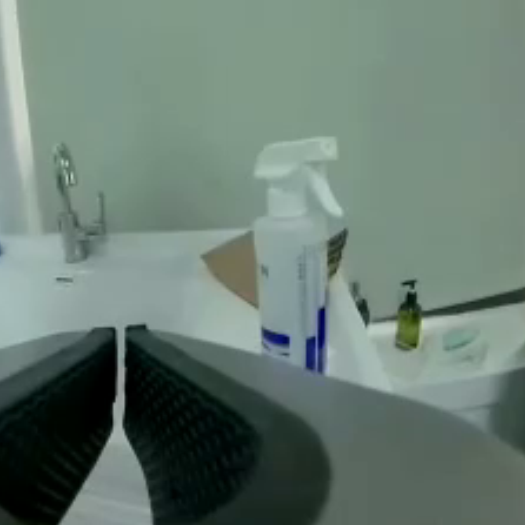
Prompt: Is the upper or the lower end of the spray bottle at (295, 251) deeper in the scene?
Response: The lower end.

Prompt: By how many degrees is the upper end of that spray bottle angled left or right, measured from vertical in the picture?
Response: Right by 2 deg.

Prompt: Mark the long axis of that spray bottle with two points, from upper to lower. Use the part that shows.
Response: (295, 138) and (287, 368)

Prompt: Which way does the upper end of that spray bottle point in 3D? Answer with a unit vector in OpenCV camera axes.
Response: [0.02, -0.94, -0.35]

